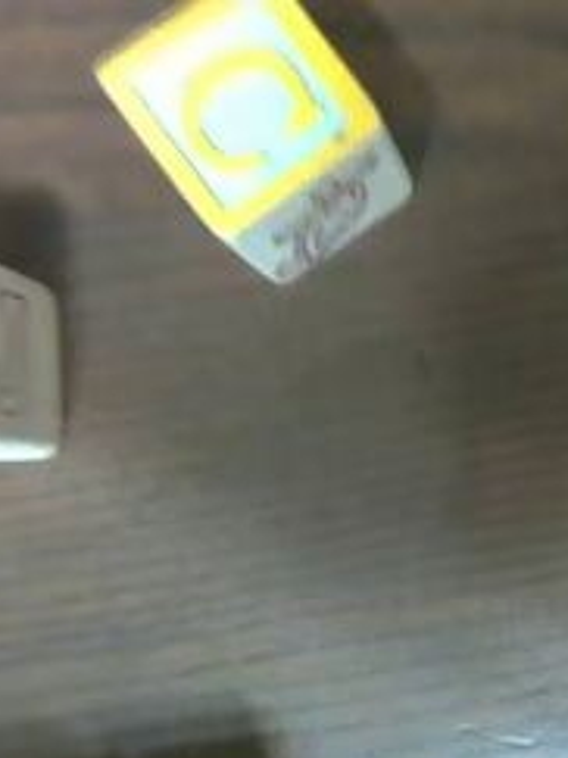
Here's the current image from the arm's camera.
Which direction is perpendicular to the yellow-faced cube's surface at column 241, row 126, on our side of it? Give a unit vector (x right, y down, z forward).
x=-0.27, y=-0.13, z=-0.95
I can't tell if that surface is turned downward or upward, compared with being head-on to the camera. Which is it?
up
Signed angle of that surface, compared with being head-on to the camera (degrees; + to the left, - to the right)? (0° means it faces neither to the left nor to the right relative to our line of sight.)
18
